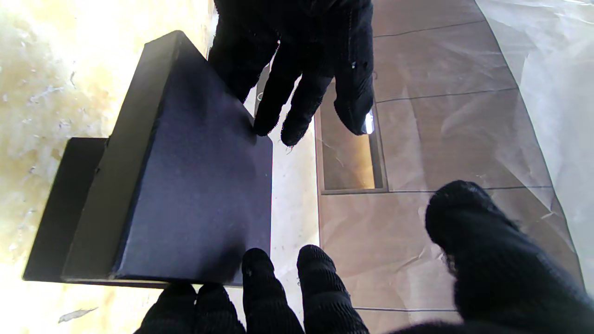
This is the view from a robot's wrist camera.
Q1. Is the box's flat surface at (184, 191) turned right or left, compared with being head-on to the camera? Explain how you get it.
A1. Normal (right, down, forward): (0.94, -0.19, -0.28)
Result: right

